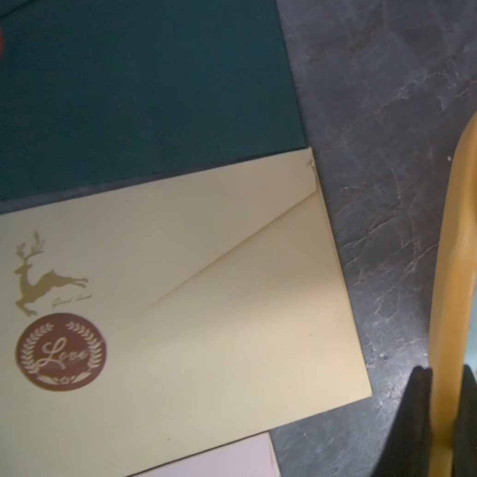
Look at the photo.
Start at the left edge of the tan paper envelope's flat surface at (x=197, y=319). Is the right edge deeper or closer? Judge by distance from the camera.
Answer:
closer
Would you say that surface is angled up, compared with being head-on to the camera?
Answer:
no
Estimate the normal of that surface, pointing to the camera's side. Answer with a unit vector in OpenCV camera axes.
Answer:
[-0.39, 0.19, -0.90]
